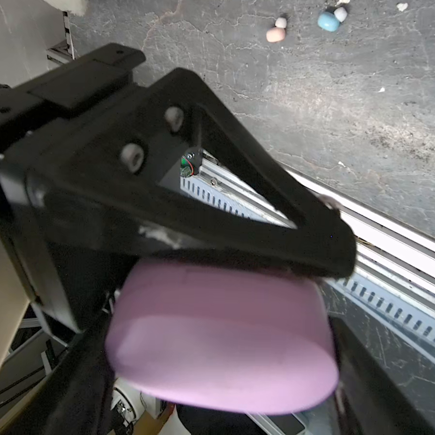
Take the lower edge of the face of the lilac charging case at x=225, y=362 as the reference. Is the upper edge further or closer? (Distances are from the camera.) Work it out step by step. Normal (right, down, forward): [-0.07, 0.58, -0.81]
Result: closer
